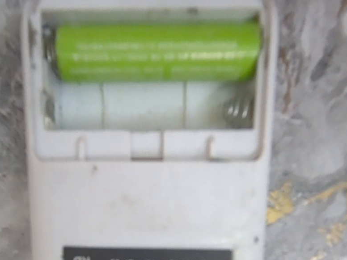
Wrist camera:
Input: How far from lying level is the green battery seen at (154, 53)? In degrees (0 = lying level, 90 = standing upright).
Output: 3 deg.
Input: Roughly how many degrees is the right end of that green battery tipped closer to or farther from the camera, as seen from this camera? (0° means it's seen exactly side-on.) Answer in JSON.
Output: {"direction": "none", "degrees": 0}
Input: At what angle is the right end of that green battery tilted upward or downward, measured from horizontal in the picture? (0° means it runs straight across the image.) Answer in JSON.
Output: {"direction": "none", "degrees": 0}
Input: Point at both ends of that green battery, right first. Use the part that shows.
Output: (259, 53) and (50, 54)
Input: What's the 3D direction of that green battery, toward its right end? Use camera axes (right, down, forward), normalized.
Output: (1.00, 0.02, 0.06)
